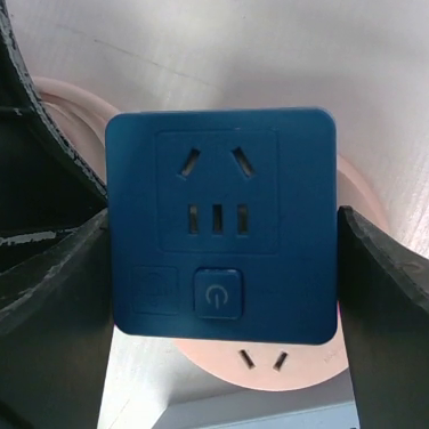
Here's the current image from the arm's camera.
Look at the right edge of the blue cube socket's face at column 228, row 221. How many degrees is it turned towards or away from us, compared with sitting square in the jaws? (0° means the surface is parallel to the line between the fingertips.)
8 degrees towards
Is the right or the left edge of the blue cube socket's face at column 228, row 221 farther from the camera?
Left
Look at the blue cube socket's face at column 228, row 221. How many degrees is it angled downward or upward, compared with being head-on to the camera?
11 degrees down
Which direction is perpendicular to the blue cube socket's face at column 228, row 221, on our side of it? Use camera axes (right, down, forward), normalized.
(-0.17, 0.18, -0.97)
